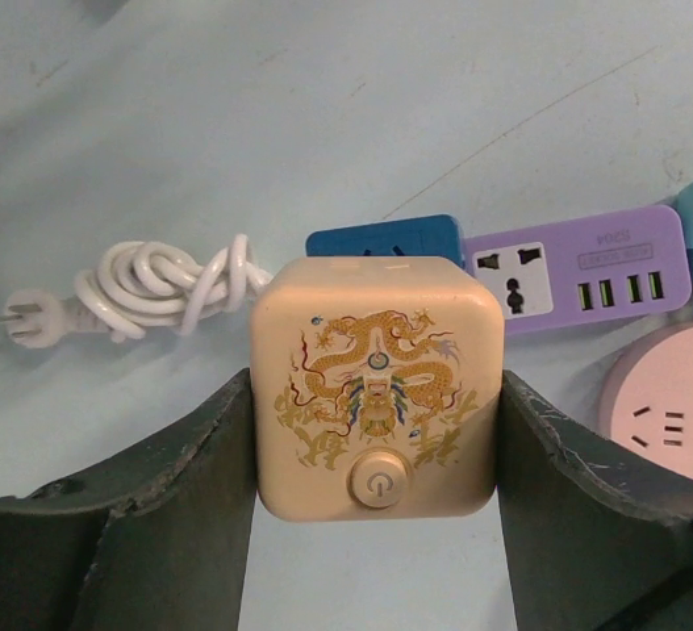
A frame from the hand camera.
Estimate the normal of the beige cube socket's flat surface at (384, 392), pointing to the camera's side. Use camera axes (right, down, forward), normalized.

(-0.01, 0.20, -0.98)

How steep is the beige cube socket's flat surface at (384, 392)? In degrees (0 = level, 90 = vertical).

18°

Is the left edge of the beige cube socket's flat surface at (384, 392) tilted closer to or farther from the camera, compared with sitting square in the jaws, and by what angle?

4° closer

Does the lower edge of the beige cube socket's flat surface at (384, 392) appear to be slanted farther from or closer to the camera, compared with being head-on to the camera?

farther

